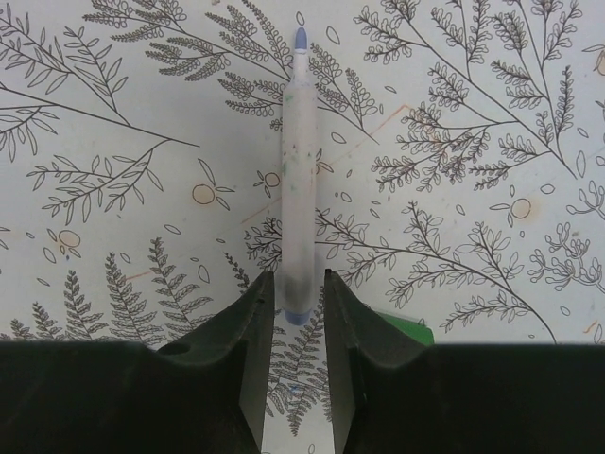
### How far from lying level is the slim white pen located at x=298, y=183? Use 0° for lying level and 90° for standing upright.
3 degrees

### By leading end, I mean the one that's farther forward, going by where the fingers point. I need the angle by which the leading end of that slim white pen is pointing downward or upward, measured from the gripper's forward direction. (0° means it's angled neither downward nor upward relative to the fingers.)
up by 52 degrees

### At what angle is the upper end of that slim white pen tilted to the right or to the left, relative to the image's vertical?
right by 1 degree

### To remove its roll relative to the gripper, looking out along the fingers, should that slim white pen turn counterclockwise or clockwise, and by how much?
turn it CCW by 2 degrees

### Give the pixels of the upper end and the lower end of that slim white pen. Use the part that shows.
x=302, y=27 and x=294, y=324

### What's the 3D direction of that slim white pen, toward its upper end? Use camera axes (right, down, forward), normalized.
x=0.03, y=-0.98, z=-0.20

